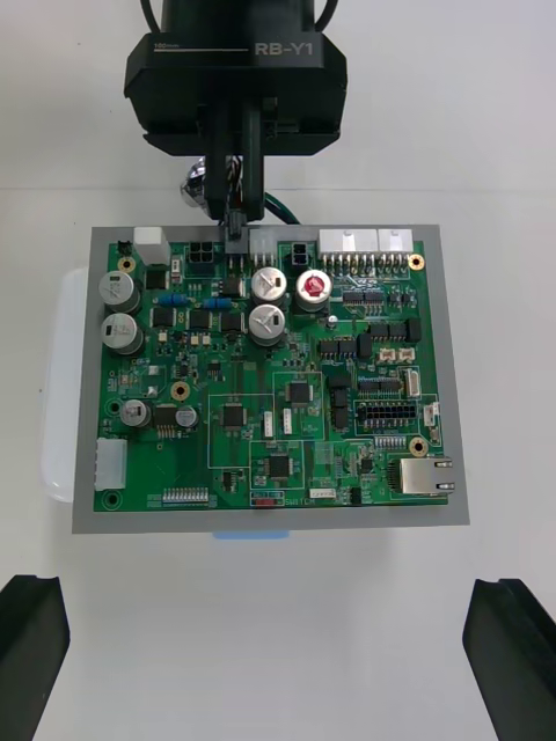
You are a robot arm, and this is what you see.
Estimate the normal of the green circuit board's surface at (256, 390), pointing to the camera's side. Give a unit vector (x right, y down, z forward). (0.02, -0.24, -0.97)
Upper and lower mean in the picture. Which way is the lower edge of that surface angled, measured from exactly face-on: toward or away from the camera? Toward
